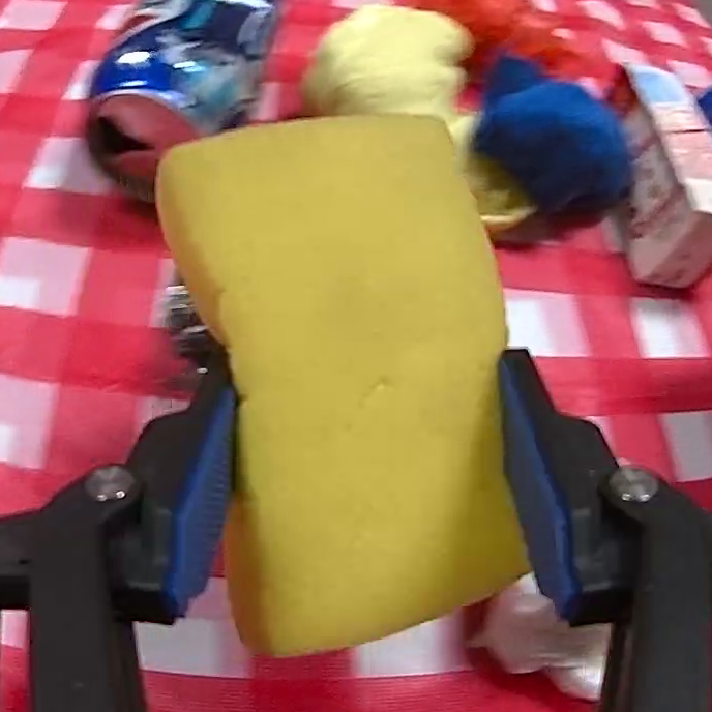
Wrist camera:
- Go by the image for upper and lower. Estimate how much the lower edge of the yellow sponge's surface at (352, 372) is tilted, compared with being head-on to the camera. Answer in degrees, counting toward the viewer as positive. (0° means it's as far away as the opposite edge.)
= 10
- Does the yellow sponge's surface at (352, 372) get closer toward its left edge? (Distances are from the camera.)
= Yep.
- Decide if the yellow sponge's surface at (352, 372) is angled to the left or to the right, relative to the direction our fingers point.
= To the right.
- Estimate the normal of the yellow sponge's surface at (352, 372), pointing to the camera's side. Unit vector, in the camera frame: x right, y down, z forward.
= [0.26, -0.19, -0.95]
